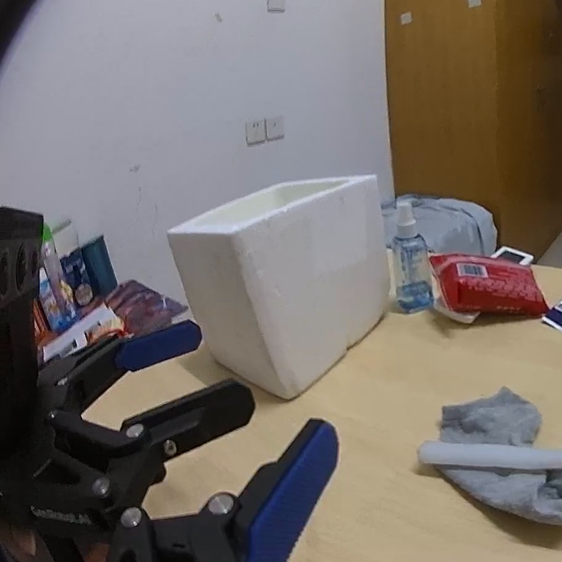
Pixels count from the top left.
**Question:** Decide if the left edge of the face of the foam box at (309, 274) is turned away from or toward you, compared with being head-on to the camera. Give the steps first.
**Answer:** Normal (right, down, forward): x=0.60, y=0.12, z=-0.79
Result: Toward.

